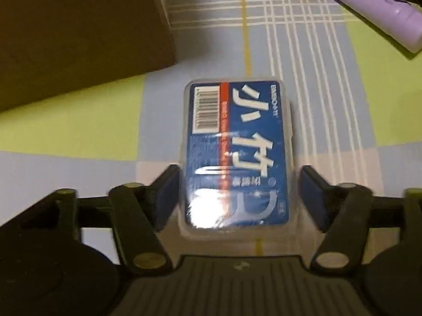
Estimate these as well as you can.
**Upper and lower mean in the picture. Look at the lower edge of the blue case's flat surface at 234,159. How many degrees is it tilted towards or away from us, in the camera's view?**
Towards by 16°

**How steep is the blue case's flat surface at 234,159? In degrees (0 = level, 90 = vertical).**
2°

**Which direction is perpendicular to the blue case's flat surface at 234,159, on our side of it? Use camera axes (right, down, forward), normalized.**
(-0.13, -0.28, -0.95)

